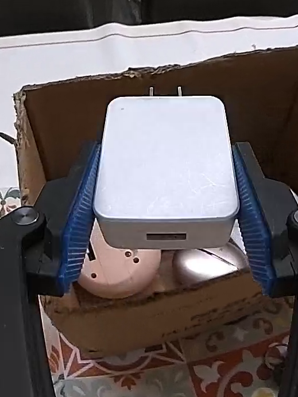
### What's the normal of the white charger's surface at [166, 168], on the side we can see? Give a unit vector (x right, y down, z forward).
(-0.04, -0.42, -0.91)

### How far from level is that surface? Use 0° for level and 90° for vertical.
8°

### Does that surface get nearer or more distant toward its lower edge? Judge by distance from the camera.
Nearer

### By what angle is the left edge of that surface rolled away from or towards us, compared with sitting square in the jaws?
1° away from us

